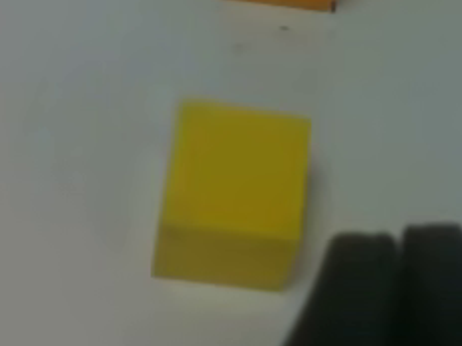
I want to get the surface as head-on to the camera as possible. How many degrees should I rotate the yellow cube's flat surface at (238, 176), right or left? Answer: turn it left by 10 degrees
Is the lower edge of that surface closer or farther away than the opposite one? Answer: closer
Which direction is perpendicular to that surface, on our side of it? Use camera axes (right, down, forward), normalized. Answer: [0.16, -0.37, -0.92]
